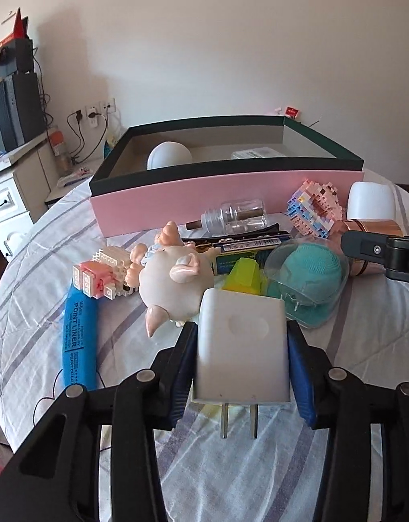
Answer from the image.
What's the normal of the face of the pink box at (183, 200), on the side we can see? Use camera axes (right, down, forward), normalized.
(0.12, 0.65, -0.75)
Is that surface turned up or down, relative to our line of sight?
Down
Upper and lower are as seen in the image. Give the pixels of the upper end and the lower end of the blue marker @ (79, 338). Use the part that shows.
(84, 288) and (79, 389)
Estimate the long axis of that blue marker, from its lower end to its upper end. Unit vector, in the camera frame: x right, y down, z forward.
(-0.21, -0.68, 0.70)
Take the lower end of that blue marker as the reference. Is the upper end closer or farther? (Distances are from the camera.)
Farther
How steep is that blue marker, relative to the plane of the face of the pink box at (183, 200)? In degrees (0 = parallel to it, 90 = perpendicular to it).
84 degrees
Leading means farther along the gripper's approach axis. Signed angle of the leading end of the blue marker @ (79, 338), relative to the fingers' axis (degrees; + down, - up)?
-31
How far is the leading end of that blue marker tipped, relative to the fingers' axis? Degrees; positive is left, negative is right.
20
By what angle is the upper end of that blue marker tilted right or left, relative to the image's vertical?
Right by 3 degrees
